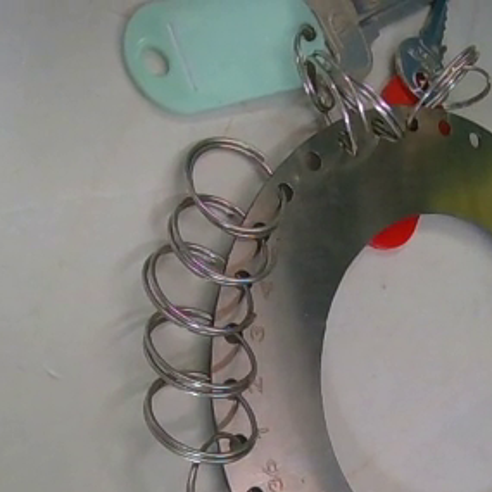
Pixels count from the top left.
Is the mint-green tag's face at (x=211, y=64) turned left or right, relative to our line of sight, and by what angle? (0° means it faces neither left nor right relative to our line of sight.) Right by 31 degrees
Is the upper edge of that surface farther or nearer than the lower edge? Farther
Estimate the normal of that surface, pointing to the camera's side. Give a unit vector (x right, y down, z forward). x=0.50, y=-0.24, z=-0.83
